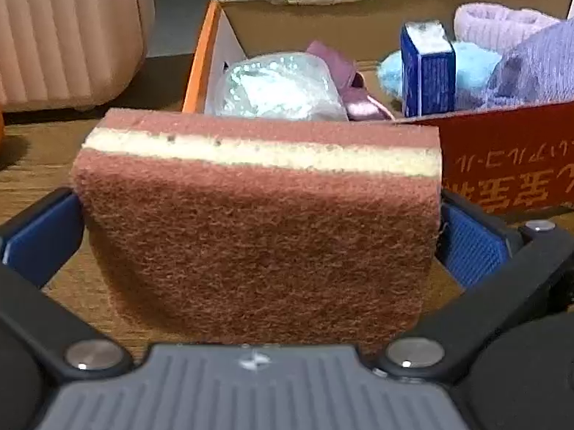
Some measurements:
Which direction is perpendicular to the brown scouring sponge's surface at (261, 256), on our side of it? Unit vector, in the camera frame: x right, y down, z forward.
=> [-0.15, 0.60, -0.79]
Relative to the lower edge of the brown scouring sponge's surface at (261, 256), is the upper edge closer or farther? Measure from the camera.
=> Closer
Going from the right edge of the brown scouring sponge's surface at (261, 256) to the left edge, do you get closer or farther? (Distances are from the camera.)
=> Farther
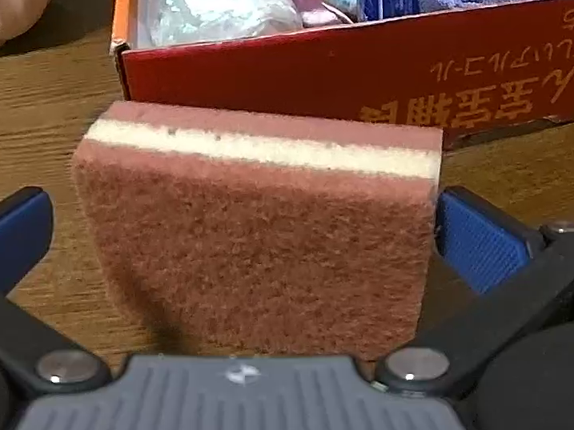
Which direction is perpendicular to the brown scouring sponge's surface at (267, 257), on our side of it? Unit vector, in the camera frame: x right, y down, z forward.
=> [-0.23, 0.63, -0.74]
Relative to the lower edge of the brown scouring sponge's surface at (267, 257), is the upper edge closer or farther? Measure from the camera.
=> Closer
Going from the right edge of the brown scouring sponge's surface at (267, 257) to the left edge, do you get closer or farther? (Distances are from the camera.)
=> Farther
